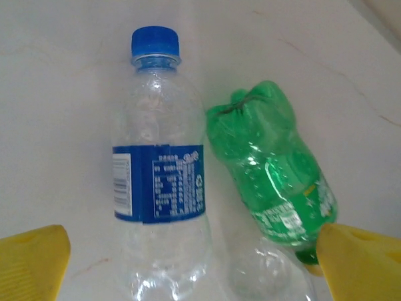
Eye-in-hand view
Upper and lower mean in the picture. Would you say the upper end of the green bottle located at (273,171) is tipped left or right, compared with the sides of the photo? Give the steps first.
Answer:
Ends: upper (234,92); lower (319,263)
Result: Left.
